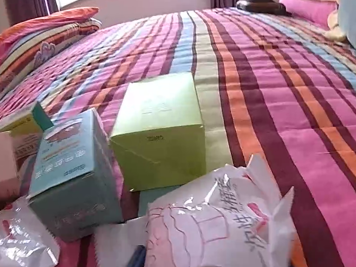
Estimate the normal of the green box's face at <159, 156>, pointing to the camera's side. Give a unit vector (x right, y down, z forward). [0.08, 0.45, -0.89]
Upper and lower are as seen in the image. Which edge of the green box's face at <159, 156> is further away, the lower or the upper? lower
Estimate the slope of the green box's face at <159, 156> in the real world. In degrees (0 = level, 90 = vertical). 82°
